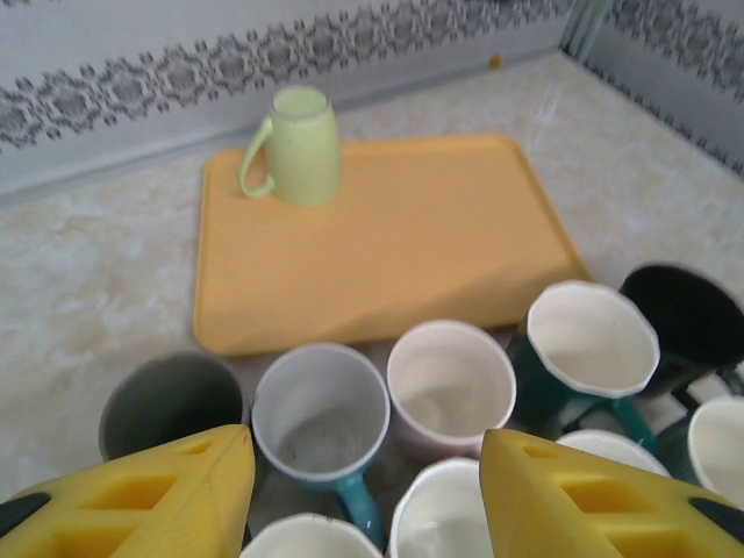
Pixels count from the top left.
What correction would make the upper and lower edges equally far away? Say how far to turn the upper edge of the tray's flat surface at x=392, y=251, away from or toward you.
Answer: turn it toward me by 39 degrees
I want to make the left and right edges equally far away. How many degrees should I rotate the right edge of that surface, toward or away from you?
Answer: turn it toward me by 7 degrees
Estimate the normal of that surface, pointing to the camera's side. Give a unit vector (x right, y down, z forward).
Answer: x=0.06, y=-0.58, z=-0.81
